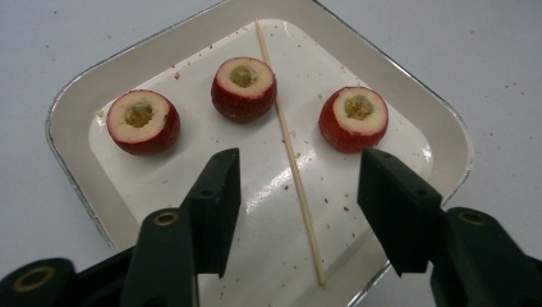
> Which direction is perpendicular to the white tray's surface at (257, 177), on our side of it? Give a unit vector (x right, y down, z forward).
[0.04, -0.41, -0.91]
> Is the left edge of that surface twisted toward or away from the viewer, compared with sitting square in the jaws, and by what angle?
3 degrees toward
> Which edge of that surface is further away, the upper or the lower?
upper
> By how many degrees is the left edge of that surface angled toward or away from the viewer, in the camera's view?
0 degrees
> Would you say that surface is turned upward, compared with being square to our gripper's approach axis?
yes
